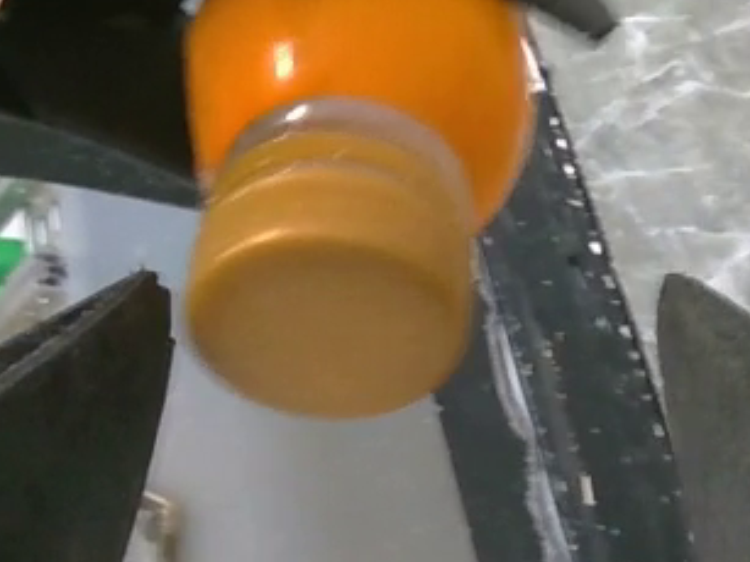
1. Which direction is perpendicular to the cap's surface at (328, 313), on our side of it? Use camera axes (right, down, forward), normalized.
(-0.04, 0.65, -0.76)
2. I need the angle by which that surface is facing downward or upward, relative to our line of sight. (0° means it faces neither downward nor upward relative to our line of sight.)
42 degrees down.
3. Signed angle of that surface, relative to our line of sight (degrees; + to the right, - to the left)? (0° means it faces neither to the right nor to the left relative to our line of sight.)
-6
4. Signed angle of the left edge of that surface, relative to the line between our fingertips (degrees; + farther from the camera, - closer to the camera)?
-2
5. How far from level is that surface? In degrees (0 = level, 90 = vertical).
61 degrees.
